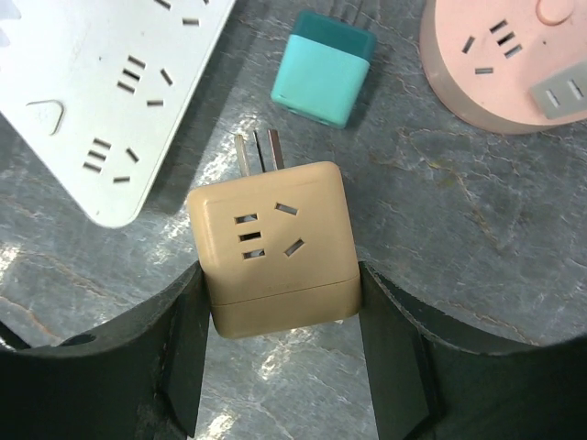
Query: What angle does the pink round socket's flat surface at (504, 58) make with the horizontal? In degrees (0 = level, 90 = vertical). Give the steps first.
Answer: Normal (right, down, forward): [-0.14, 0.10, -0.98]
Up: [-0.11, 0.11, -0.99]
Result: 2 deg
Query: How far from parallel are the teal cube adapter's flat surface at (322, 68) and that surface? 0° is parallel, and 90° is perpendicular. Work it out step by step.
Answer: Normal (right, down, forward): [-0.09, 0.13, -0.99]
Other normal: [-0.14, 0.10, -0.98]
Result: 3 deg
